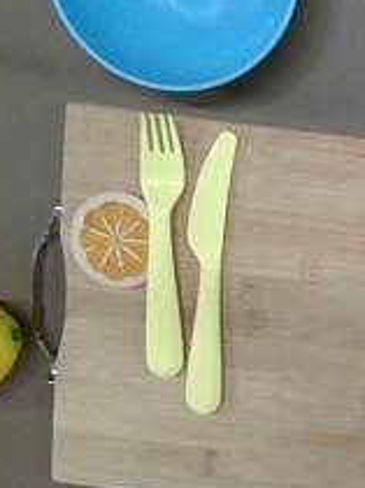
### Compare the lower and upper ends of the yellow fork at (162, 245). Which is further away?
lower

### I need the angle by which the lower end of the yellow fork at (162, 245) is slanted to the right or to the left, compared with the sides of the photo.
0°

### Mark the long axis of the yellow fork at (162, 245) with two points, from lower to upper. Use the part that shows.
(163, 375) and (161, 114)

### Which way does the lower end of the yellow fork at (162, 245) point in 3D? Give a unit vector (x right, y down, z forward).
(0.00, 0.99, 0.14)

